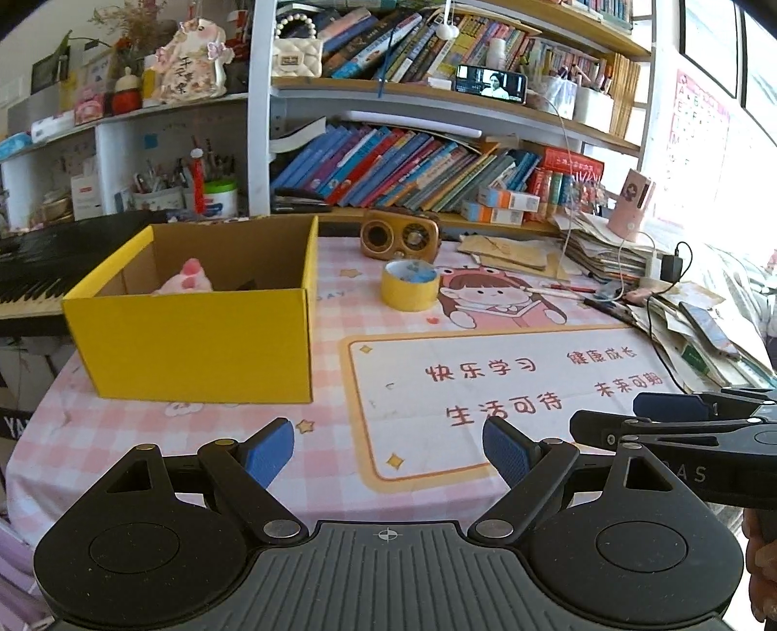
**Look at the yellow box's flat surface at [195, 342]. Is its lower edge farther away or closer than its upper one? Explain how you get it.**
Normal (right, down, forward): x=0.15, y=0.52, z=-0.84
Result: Farther away

